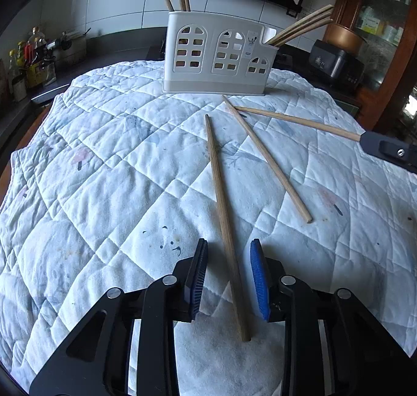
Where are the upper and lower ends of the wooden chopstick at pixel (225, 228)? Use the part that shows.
(207, 114) and (246, 341)
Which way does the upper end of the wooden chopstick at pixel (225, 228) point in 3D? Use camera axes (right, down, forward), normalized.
x=-0.10, y=-0.82, z=0.56
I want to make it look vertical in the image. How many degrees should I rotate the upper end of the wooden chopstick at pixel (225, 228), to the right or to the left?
turn it 10° right
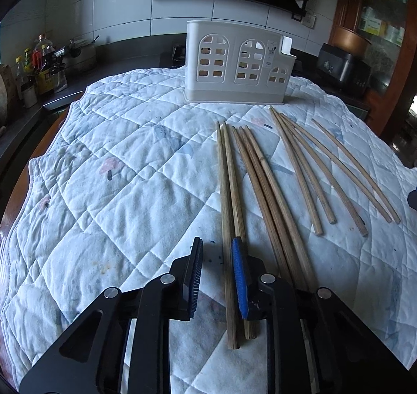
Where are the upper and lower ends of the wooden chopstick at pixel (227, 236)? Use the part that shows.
(220, 122) and (232, 349)
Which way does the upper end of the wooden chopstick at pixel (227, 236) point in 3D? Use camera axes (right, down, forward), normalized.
x=0.01, y=-0.80, z=0.61
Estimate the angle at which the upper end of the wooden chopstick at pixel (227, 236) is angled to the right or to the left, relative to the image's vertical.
3° left
